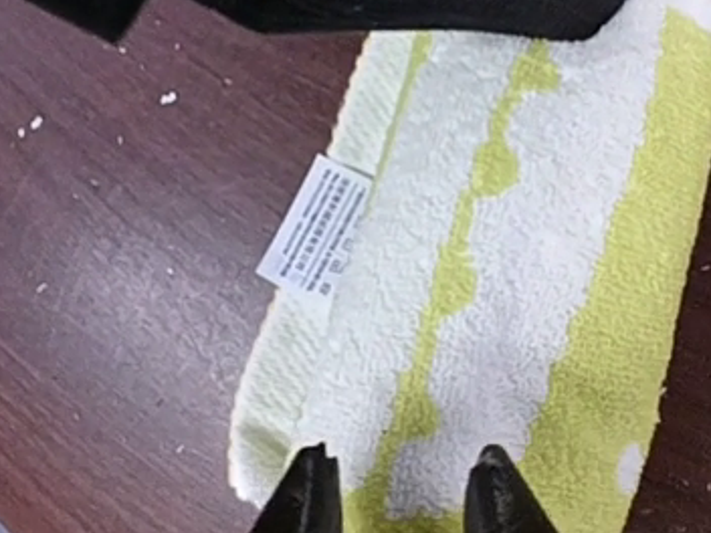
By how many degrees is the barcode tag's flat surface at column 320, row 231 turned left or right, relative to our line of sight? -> 31 degrees left
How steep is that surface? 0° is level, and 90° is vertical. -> 14 degrees
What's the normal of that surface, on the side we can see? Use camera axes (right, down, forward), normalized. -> x=-0.46, y=-0.11, z=-0.88
